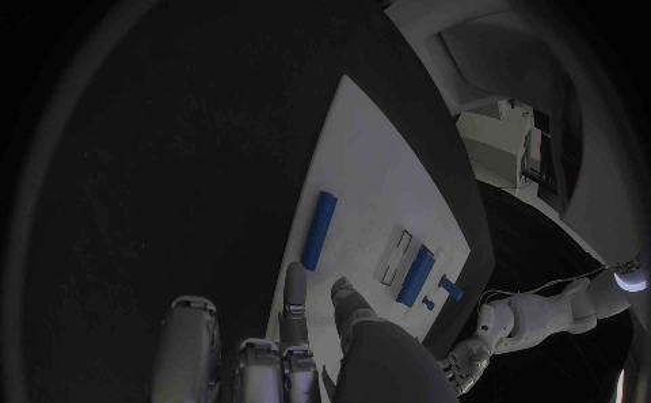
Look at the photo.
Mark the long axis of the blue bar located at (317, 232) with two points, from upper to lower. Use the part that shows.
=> (329, 193) and (306, 269)
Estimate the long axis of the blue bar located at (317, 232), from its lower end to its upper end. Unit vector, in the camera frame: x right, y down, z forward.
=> (0.35, -0.93, 0.02)
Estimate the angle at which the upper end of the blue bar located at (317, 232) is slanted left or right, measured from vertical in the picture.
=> right by 17 deg
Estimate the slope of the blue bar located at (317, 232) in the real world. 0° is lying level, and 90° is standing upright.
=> 1 deg
